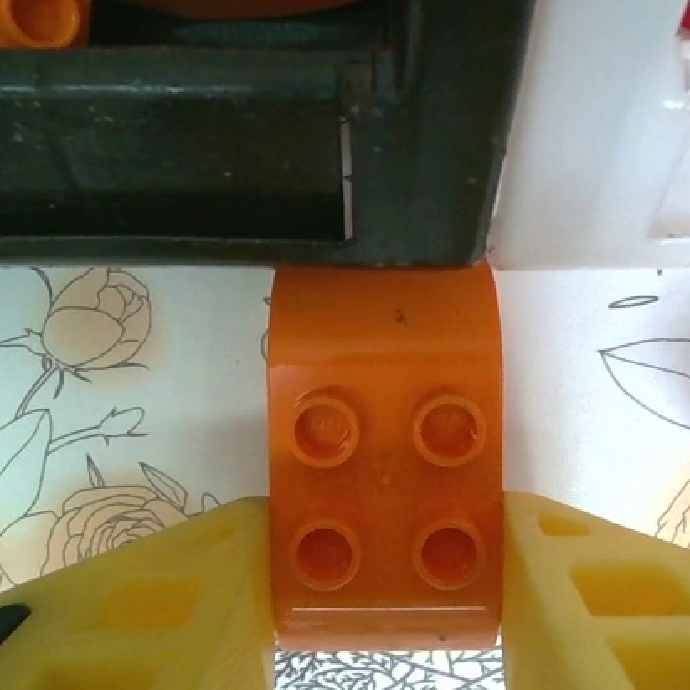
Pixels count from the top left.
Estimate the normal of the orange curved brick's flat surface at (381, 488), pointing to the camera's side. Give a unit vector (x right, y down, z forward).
x=-0.07, y=0.15, z=-0.99
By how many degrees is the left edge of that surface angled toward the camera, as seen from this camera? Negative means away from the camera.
-1
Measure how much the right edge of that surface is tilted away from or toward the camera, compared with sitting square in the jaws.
1 deg toward
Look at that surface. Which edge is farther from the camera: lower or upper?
lower
